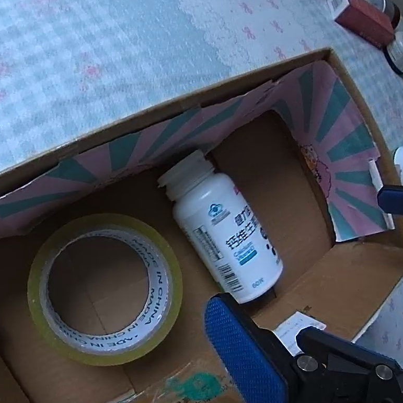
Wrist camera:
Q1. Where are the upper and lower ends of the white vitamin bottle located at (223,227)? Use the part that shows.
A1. (176,163) and (265,294)

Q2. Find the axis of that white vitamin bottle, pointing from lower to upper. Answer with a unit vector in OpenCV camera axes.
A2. (-0.60, -0.80, -0.02)

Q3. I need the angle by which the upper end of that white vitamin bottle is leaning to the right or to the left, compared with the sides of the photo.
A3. left by 34°

